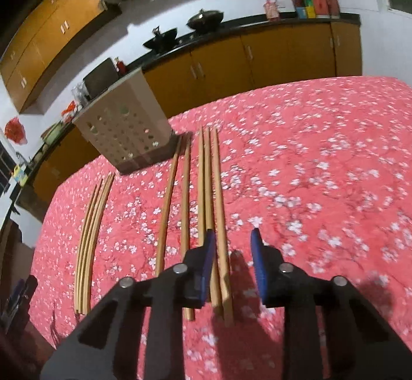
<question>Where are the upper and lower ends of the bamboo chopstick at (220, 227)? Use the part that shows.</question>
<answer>(215, 127) and (229, 325)</answer>
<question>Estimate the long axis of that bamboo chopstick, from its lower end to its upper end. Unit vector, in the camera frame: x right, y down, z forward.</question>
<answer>x=0.00, y=-0.77, z=0.64</answer>
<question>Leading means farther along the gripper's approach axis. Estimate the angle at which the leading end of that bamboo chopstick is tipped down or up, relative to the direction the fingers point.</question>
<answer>up by 36 degrees</answer>
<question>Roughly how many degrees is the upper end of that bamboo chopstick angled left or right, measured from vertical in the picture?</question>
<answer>left by 4 degrees</answer>
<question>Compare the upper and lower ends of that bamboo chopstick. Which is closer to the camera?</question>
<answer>lower</answer>
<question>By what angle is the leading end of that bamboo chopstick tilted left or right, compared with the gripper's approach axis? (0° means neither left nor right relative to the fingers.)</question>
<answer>left by 7 degrees</answer>
